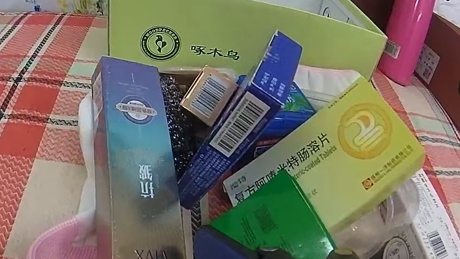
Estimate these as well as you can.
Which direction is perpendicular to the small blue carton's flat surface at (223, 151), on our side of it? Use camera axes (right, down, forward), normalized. [-0.30, 0.64, -0.71]
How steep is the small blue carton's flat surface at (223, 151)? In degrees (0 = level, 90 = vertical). 83°
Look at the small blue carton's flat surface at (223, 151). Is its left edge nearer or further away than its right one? further away
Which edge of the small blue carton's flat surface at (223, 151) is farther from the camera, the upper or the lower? the lower edge
